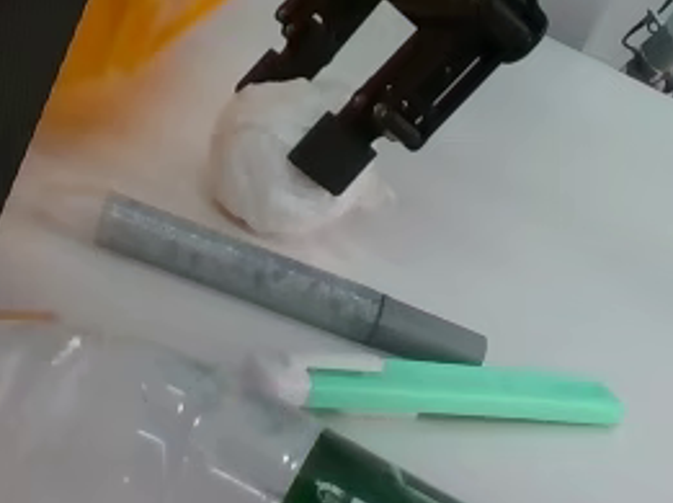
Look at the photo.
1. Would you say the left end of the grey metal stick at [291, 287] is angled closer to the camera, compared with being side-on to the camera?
Yes
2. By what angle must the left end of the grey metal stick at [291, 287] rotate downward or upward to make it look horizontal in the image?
Turn it 20 deg downward
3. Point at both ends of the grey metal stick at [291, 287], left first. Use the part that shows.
[100, 217] and [483, 359]
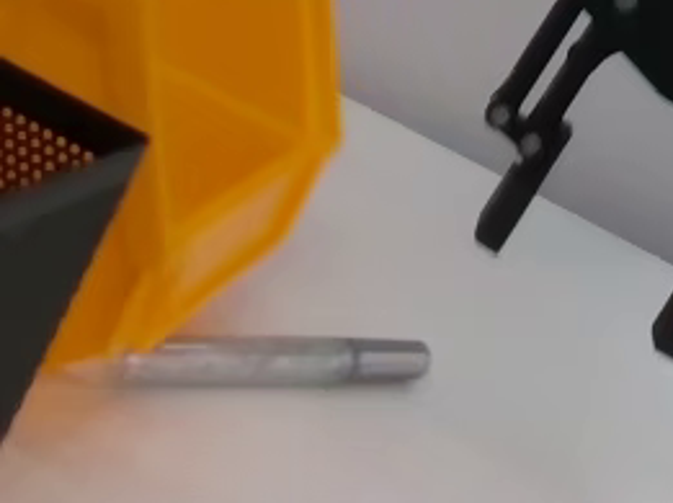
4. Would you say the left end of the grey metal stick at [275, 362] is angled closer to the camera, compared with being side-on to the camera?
Yes
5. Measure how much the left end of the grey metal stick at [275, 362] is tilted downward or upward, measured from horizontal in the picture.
1 deg downward
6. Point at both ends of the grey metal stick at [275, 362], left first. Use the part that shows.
[112, 366] and [428, 358]
